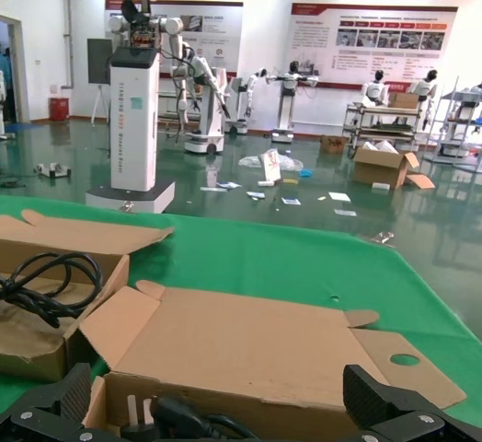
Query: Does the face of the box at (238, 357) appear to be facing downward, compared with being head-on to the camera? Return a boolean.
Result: False
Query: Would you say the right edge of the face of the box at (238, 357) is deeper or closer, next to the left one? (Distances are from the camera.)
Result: Deeper
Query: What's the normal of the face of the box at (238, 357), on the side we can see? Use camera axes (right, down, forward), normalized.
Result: [0.12, -0.98, -0.14]
